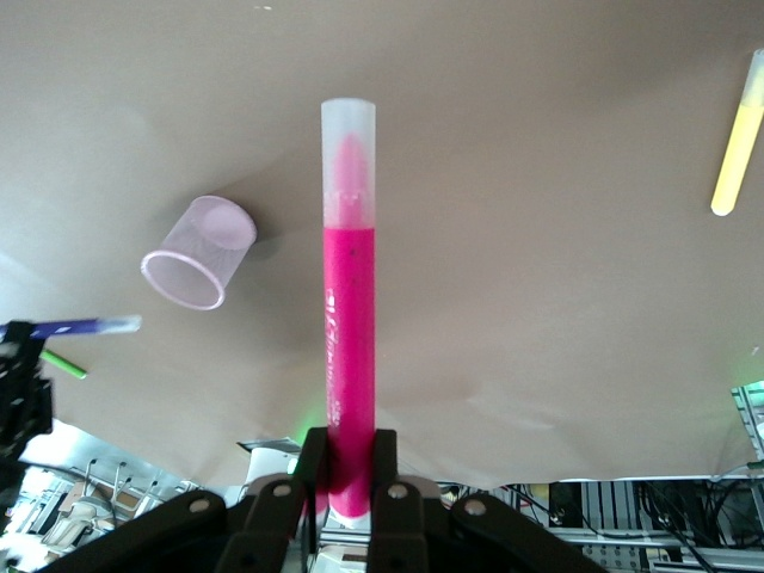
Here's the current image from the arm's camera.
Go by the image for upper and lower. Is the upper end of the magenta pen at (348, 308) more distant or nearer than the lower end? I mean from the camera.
nearer
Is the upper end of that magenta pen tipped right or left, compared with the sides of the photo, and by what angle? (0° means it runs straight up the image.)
1° left
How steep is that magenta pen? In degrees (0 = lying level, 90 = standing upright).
39°
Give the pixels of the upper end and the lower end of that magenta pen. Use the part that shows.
(346, 99) and (350, 524)
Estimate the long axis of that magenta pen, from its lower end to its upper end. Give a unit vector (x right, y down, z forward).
(0.00, -0.99, -0.15)
